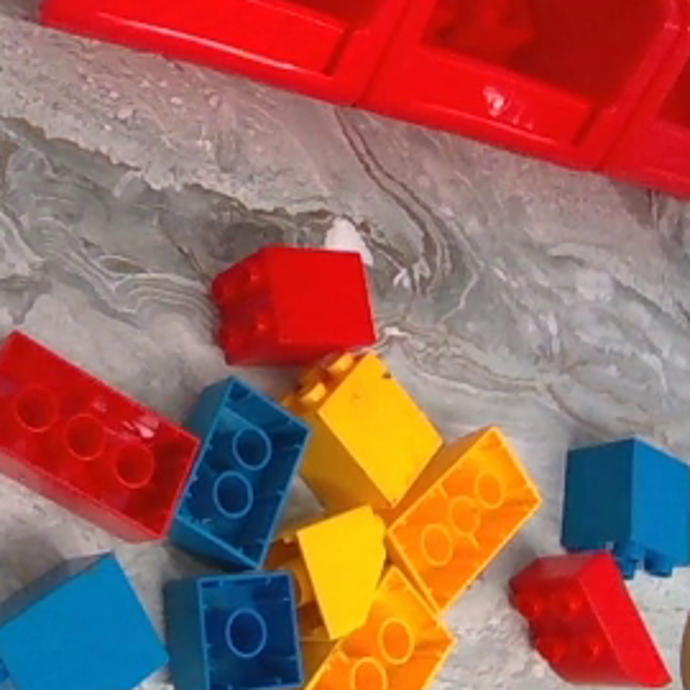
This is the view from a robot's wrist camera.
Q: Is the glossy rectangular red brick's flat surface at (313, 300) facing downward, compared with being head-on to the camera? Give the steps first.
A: Normal (right, down, forward): (0.59, -0.25, -0.77)
Result: No
